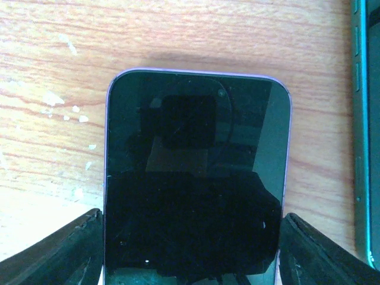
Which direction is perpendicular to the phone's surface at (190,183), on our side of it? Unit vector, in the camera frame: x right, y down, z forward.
(0.03, 0.03, -1.00)
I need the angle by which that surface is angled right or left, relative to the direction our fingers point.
3° right
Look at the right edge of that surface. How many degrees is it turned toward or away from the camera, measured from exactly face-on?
2° away from the camera
